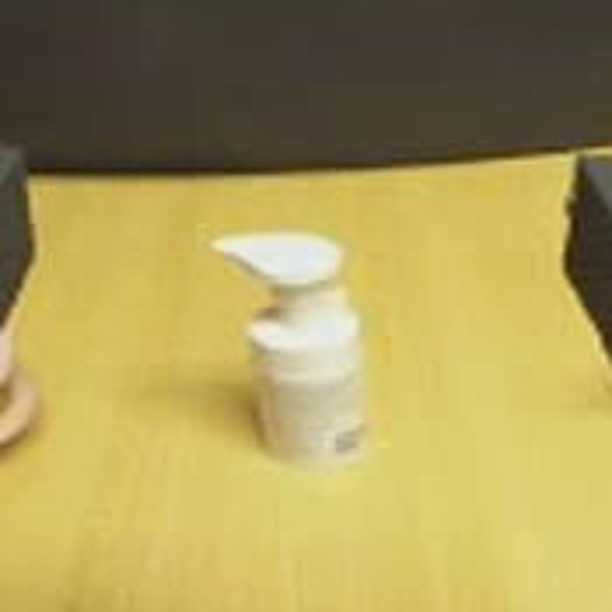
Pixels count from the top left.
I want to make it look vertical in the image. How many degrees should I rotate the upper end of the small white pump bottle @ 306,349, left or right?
Turn it right by 5 degrees
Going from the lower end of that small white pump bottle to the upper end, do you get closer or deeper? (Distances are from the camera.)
Closer
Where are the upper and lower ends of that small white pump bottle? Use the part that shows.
296,229 and 316,468
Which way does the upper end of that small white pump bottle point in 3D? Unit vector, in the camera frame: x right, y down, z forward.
x=-0.05, y=-0.77, z=-0.63
